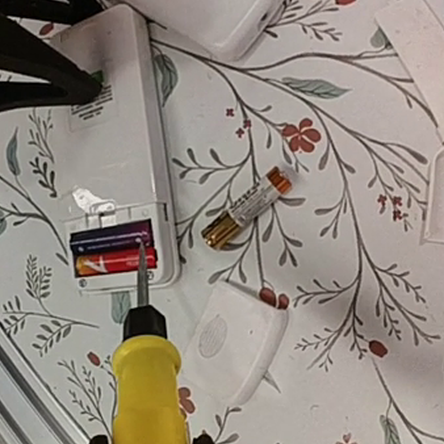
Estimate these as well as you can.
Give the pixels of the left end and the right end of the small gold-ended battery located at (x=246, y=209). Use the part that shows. (x=207, y=243) and (x=284, y=175)
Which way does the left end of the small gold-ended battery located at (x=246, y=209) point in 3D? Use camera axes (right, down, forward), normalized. (-0.72, 0.64, 0.26)
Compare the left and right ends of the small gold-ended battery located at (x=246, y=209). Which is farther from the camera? Left.
